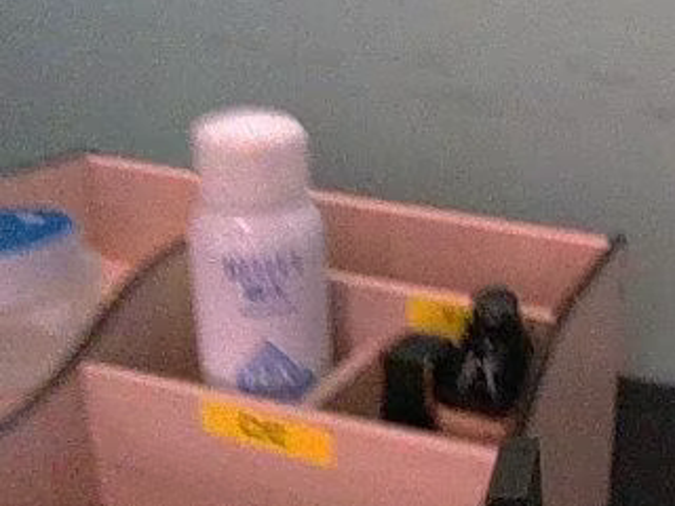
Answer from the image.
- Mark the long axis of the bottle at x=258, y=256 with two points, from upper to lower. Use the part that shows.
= x=249, y=108 and x=267, y=406
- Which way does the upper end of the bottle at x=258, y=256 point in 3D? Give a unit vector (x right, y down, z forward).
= [-0.04, -0.95, -0.31]
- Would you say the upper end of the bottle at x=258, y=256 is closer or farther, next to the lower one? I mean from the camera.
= closer
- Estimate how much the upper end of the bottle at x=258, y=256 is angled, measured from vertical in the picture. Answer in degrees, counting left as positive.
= 3
